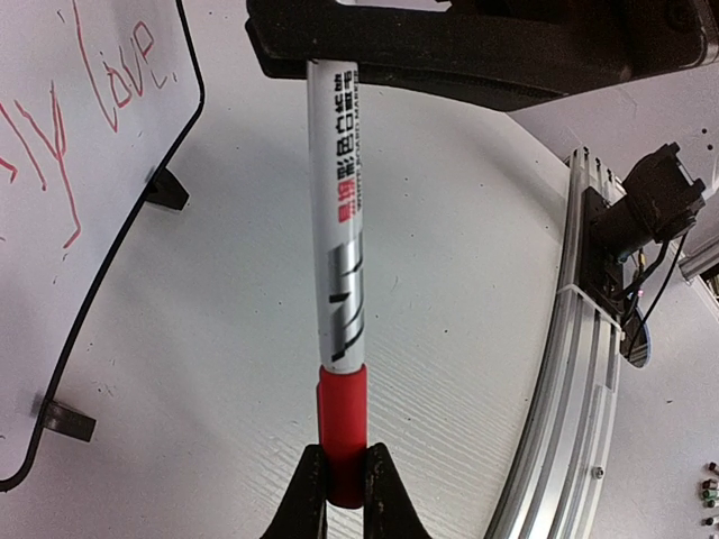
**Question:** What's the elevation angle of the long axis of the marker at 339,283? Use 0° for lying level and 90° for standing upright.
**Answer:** 38°

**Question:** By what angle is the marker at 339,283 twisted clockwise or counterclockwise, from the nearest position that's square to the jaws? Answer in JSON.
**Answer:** {"direction": "counterclockwise", "degrees": 1}

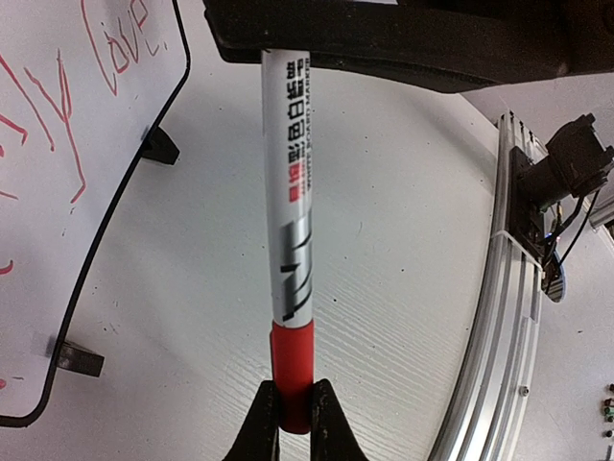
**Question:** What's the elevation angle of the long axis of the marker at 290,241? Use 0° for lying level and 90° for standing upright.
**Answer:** 41°

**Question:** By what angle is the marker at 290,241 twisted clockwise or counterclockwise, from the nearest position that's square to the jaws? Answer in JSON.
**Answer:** {"direction": "counterclockwise", "degrees": 1}

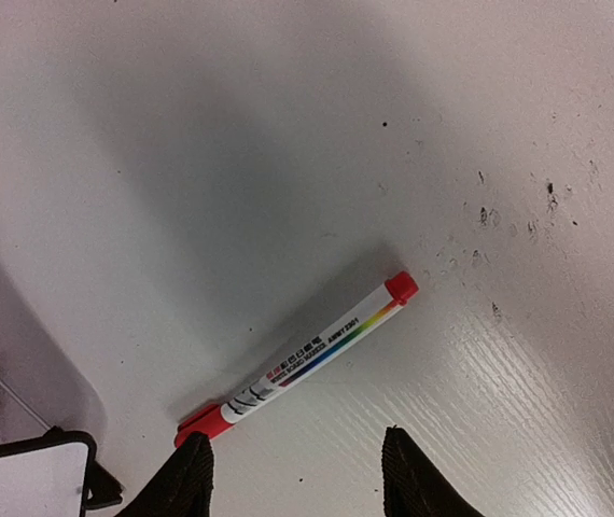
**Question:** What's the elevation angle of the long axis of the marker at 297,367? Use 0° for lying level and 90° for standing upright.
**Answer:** 0°

